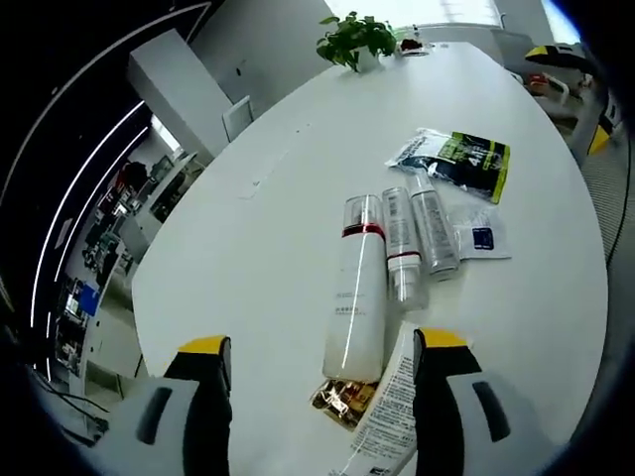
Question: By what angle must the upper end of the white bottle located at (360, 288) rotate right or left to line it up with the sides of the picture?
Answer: turn it 5° left

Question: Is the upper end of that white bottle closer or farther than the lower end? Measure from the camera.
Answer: farther

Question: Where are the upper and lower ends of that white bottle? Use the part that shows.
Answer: (365, 195) and (349, 380)

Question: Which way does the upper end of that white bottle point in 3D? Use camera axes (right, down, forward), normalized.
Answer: x=0.16, y=-0.82, z=0.54

